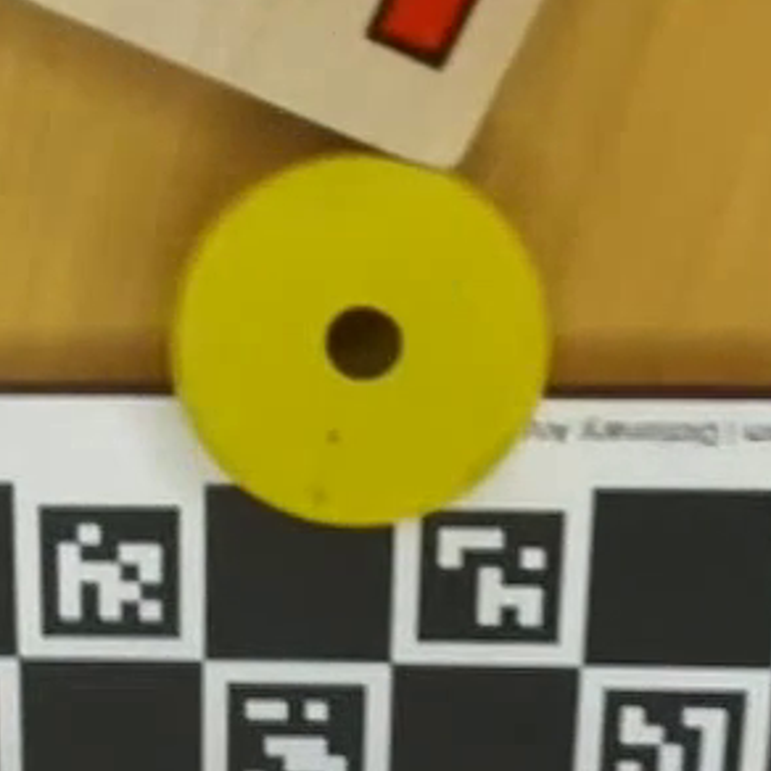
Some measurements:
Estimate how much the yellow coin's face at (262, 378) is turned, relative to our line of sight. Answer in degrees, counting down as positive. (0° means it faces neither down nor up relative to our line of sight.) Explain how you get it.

Normal (right, down, forward): (0.08, 0.06, -1.00)
Result: 3

